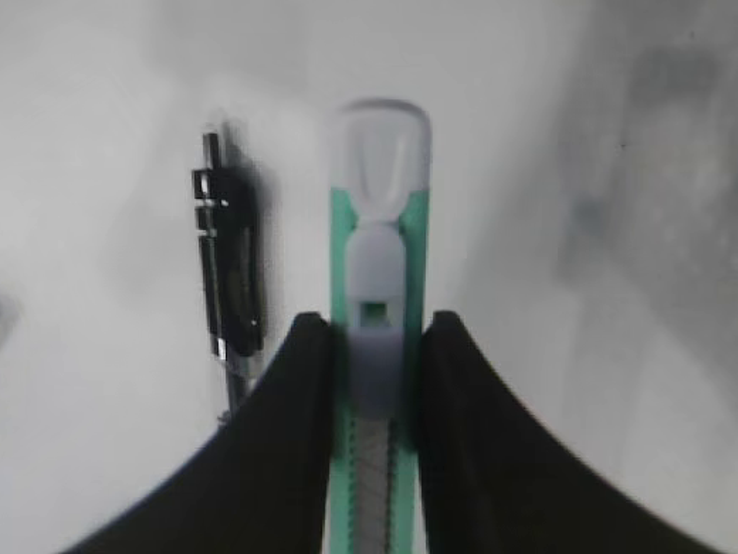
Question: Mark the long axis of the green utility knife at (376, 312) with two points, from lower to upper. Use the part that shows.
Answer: (376, 553) and (375, 100)

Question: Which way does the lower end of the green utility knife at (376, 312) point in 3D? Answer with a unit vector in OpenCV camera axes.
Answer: [0.01, 0.98, 0.21]

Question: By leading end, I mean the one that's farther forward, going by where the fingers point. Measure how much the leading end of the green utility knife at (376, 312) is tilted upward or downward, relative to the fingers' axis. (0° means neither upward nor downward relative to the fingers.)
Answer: 70° up

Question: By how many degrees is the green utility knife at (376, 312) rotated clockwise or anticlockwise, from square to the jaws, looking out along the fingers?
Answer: 0°

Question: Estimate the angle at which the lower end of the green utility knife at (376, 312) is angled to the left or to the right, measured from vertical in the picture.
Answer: 0°

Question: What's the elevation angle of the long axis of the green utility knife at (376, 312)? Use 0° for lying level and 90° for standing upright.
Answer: 3°

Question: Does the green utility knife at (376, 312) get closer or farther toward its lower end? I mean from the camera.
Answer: farther

